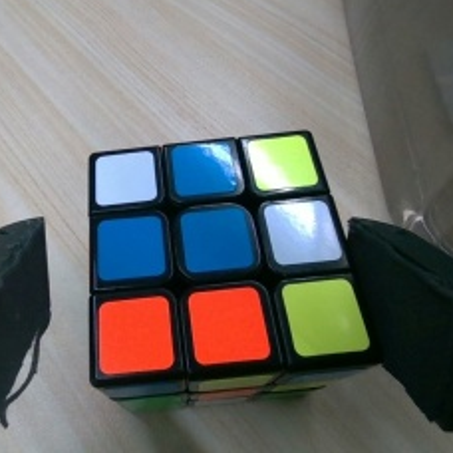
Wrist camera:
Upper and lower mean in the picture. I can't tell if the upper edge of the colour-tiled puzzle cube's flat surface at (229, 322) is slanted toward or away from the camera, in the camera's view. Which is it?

Away from the camera

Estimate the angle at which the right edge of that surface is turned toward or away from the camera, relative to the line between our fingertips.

Toward the camera by 5 deg

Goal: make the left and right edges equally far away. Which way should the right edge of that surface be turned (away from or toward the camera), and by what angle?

Turn it toward the camera by 4 deg

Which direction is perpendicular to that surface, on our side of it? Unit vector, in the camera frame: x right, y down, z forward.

x=0.06, y=-0.44, z=-0.89

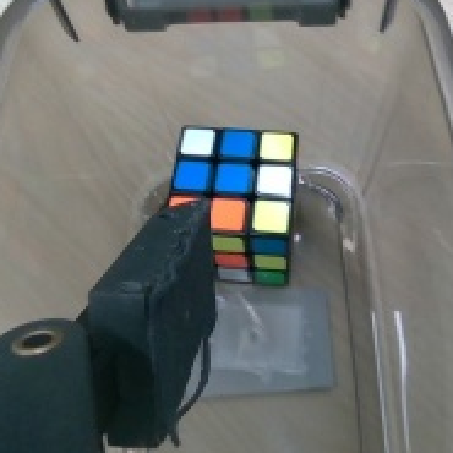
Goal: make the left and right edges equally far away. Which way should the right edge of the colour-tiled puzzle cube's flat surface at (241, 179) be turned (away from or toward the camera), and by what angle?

Turn it away from the camera by 6 deg

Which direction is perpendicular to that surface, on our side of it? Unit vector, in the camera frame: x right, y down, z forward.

x=-0.11, y=-0.46, z=-0.88

